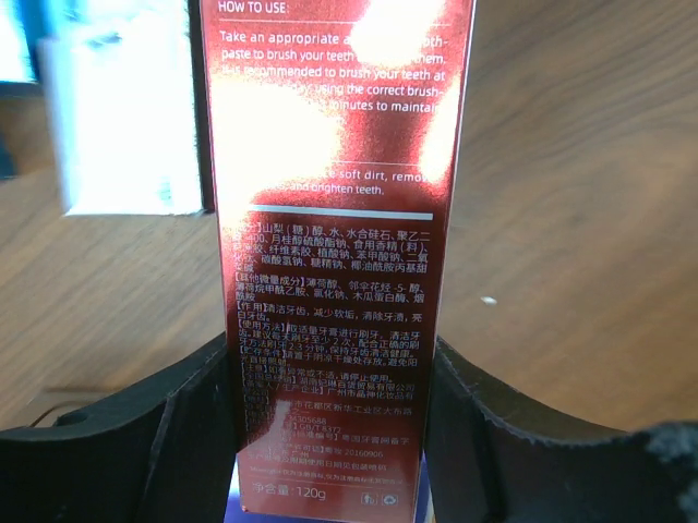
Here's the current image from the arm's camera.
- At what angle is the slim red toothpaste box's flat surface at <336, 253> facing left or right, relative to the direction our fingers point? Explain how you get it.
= Normal (right, down, forward): (-0.08, 0.31, -0.95)
Fingers: (0.00, -0.74, 0.67)
Result: Left by 5°
